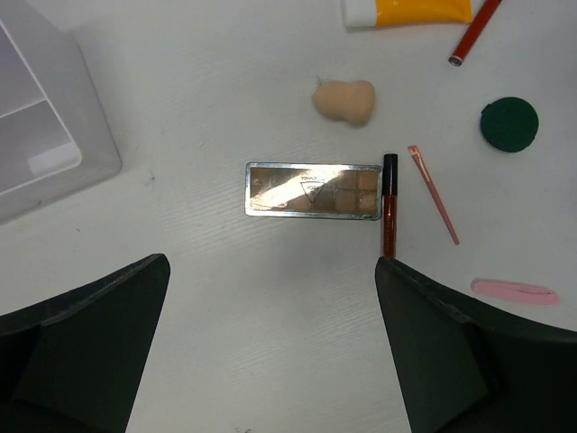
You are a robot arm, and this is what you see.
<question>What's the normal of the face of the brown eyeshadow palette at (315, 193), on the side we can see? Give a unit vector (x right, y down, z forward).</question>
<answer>x=-0.06, y=0.02, z=-1.00</answer>
